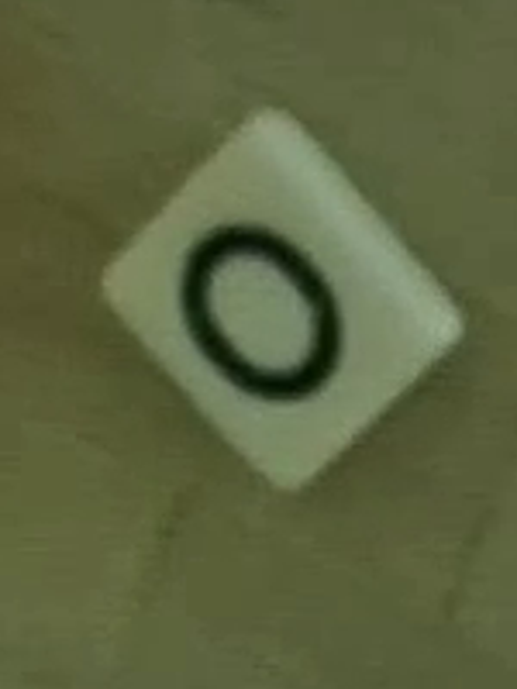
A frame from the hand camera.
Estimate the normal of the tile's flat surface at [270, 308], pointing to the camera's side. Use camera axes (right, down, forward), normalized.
x=-0.47, y=0.19, z=-0.86
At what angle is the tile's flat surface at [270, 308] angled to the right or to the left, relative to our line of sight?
28° left
